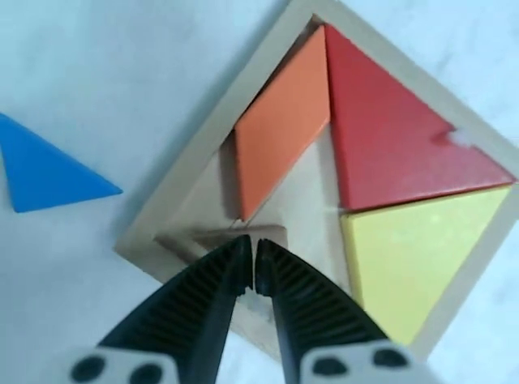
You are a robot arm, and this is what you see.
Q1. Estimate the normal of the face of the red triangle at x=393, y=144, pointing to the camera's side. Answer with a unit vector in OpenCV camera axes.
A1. [0.12, 0.05, -0.99]

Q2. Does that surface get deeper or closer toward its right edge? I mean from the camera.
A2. Deeper.

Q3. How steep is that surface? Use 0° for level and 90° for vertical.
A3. 4°.

